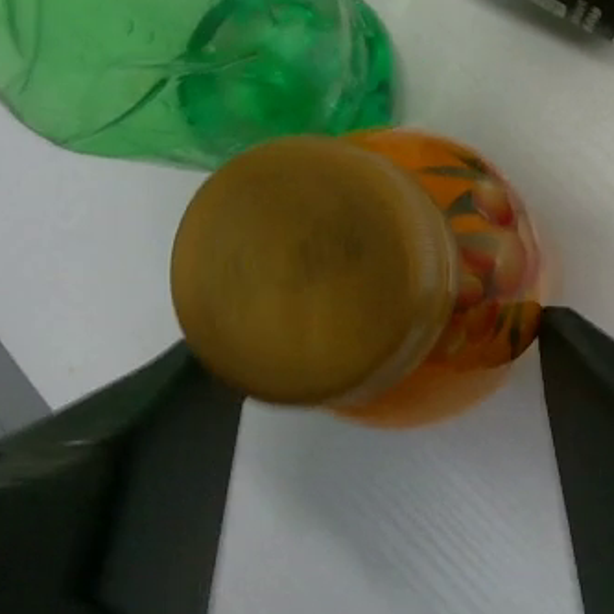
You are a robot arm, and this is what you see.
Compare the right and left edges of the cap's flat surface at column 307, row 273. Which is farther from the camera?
Left

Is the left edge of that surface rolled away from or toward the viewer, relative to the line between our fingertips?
Away

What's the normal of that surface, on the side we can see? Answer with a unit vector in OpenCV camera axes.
(-0.28, 0.01, -0.96)

